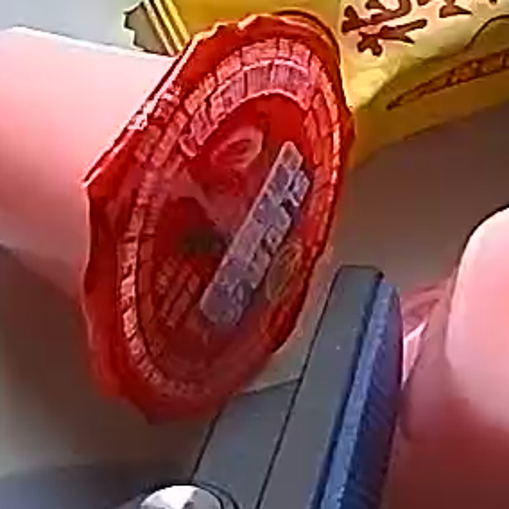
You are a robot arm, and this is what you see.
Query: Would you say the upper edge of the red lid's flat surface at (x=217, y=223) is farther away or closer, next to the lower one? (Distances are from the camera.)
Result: closer
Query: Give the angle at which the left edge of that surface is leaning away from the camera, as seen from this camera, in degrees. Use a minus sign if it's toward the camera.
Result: -57
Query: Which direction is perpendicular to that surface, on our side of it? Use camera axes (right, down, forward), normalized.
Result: (0.81, 0.31, -0.49)
